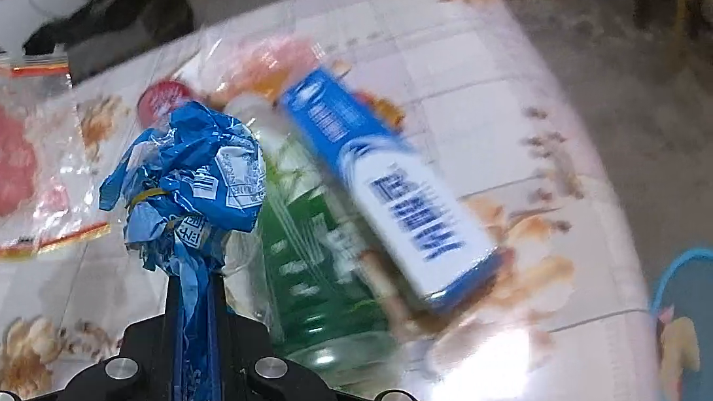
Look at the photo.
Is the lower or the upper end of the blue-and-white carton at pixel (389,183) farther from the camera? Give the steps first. Ends: upper (296,80); lower (470,294)
Axis, lower to upper (right, down, forward): x=-0.48, y=-0.65, z=0.58
Result: The upper end.
